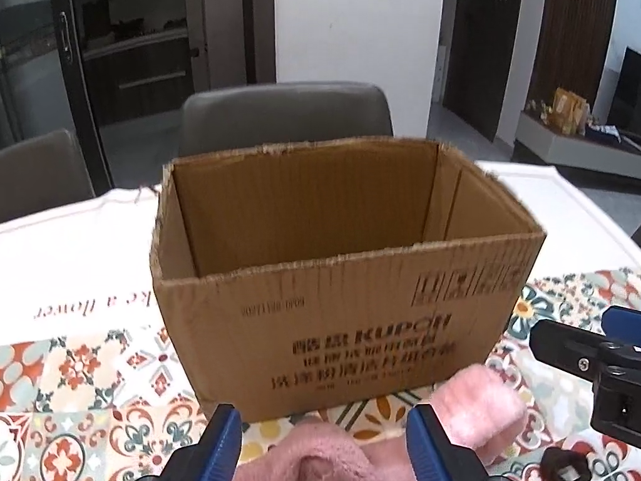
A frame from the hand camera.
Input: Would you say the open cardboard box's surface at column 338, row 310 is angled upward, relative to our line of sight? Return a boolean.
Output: false
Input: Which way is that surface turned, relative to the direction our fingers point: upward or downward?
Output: downward
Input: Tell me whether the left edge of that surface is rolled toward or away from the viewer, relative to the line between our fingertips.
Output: toward the viewer
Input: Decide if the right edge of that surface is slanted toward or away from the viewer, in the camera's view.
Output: away from the viewer
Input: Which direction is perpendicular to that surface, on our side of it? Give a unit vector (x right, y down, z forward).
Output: x=0.23, y=0.59, z=-0.77
